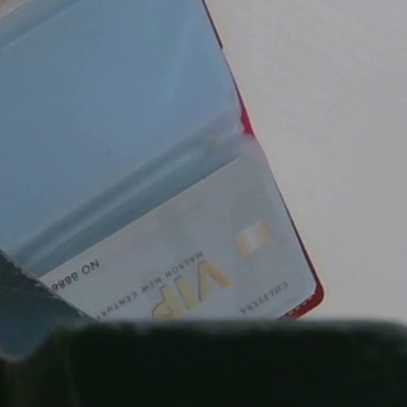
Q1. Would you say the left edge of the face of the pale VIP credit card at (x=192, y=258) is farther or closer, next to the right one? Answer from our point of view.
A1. closer

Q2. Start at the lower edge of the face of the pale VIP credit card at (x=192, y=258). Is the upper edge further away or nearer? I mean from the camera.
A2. nearer

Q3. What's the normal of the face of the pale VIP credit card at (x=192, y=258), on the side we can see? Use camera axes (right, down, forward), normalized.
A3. [0.61, 0.21, -0.77]

